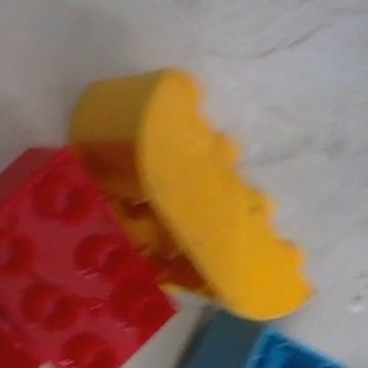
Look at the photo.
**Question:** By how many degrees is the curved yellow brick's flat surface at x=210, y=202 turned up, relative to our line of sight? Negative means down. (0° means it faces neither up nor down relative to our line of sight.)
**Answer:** -6

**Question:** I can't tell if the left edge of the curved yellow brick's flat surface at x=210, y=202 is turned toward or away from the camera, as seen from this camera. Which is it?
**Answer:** Toward.

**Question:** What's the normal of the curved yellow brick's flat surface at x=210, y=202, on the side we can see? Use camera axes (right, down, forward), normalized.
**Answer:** x=0.58, y=0.06, z=-0.81

